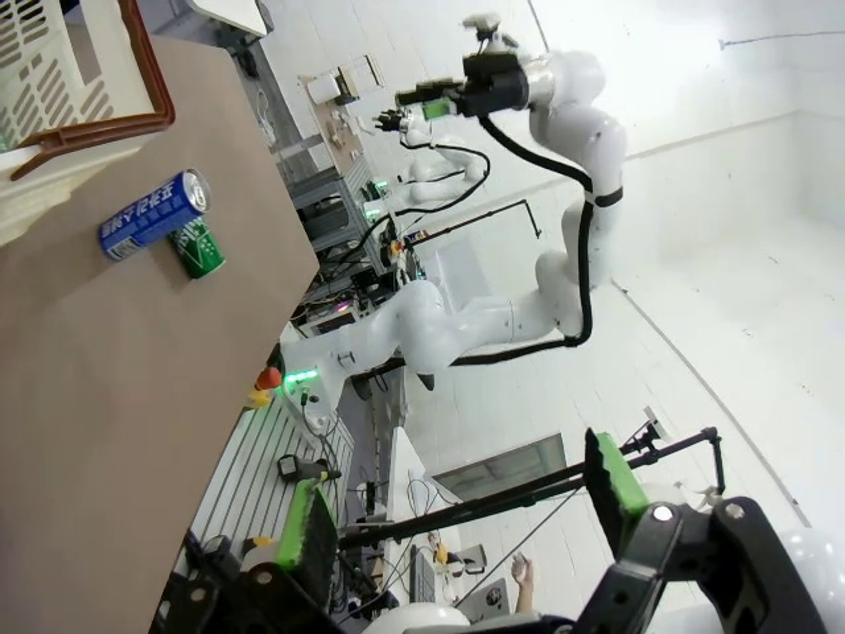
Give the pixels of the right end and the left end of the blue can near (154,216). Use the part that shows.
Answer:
(208,185) and (102,250)
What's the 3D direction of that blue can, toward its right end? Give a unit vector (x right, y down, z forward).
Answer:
x=0.92, y=-0.38, z=-0.03
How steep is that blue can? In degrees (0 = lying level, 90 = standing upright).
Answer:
82 degrees
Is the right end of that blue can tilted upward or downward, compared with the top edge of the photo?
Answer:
up
